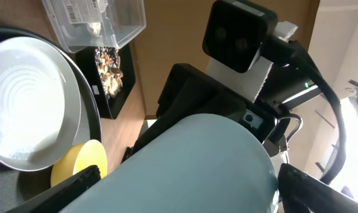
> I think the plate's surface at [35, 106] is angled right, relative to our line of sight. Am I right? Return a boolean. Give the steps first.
Normal (right, down, forward): (1.00, -0.03, -0.07)
Result: true
